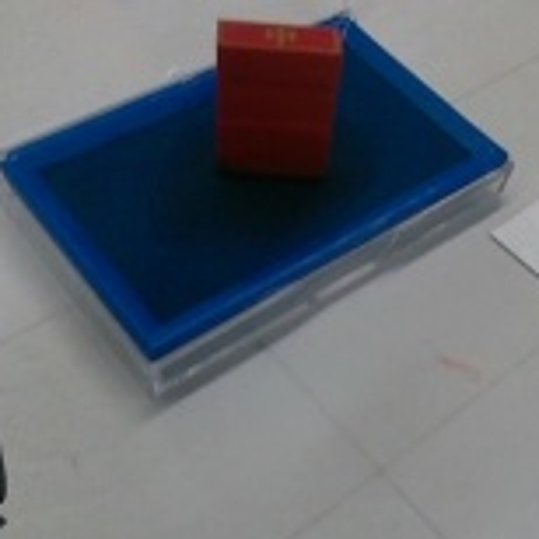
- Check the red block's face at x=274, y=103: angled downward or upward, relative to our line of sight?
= down
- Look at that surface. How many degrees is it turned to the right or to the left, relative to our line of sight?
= 2 deg left
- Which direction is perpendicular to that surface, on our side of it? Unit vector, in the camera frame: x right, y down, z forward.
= (-0.03, 0.74, -0.67)
